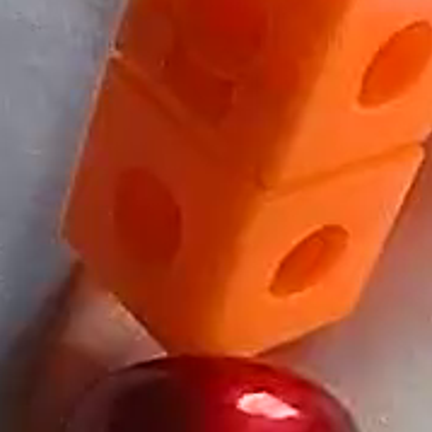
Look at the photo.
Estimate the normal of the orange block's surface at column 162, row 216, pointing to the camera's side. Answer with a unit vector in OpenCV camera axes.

[-0.66, 0.30, -0.69]

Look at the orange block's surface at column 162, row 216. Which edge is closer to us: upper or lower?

The upper edge

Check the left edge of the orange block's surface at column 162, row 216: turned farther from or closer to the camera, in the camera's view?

Farther from the camera

